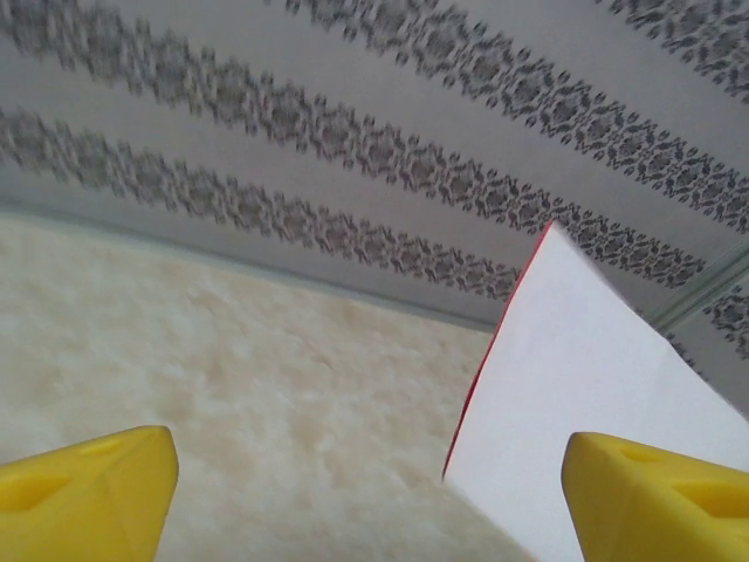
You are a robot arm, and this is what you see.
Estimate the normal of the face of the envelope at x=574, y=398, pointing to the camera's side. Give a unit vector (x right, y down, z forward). x=0.43, y=-0.27, z=-0.86
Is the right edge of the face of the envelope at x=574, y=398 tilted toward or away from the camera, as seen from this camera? away
